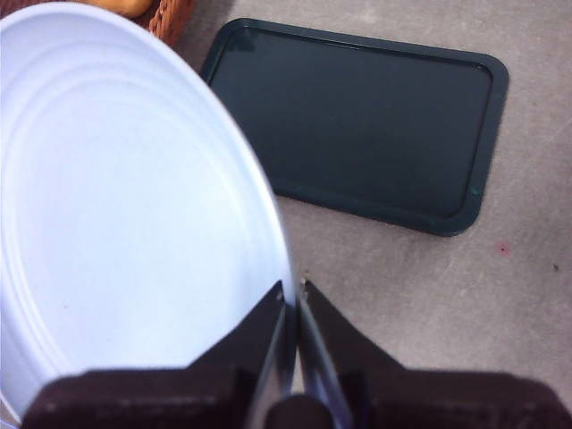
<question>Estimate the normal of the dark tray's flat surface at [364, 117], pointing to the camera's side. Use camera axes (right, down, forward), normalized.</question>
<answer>x=-0.18, y=-0.29, z=-0.94</answer>
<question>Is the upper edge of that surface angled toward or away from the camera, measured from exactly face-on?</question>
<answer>away</answer>
